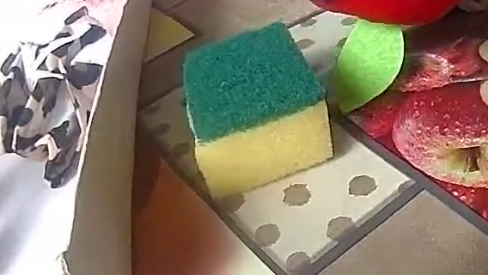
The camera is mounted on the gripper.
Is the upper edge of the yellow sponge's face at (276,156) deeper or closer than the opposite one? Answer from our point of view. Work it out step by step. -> Normal (right, down, forward): x=0.14, y=0.61, z=-0.78
Result: closer
